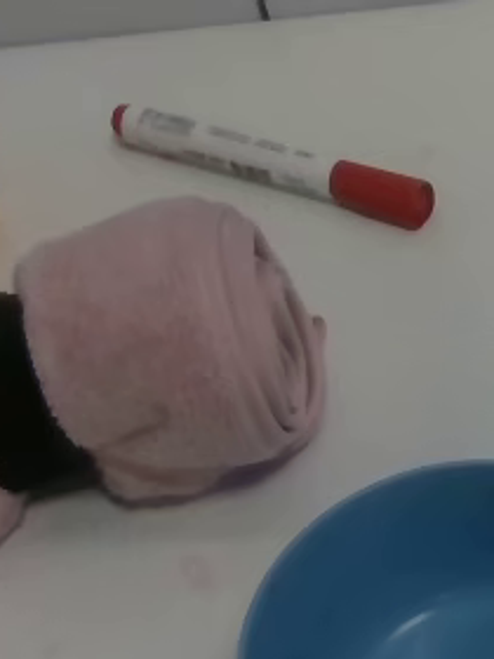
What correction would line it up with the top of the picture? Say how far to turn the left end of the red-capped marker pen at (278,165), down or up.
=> turn it 15° down
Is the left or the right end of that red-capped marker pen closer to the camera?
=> the right end
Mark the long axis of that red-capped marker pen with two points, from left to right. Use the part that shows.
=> (111,120) and (433,207)
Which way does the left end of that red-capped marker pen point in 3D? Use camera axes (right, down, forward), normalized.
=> (-0.77, -0.23, 0.59)
